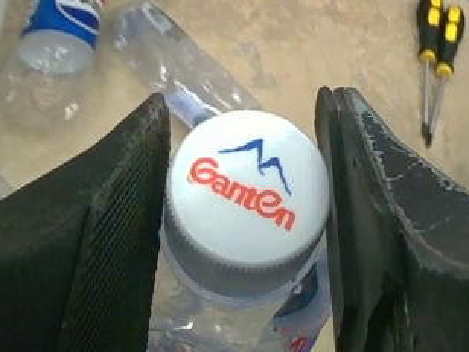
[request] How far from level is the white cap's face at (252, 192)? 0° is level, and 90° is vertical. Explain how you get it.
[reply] Normal (right, down, forward): x=0.16, y=-0.38, z=-0.91
Up: x=0.36, y=-0.41, z=-0.84
Result: 12°
